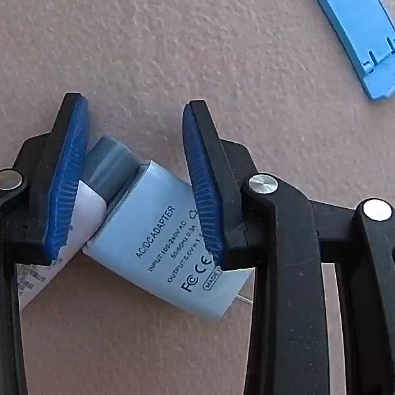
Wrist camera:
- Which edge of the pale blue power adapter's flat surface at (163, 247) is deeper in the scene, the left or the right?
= the right edge
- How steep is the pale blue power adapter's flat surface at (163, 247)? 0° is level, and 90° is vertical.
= 1 degree
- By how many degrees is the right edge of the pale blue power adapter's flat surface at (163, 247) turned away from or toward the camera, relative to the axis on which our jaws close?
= away from the camera by 11 degrees
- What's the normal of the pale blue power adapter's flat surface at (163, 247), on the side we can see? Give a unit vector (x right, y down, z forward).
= x=0.35, y=0.06, z=-0.94
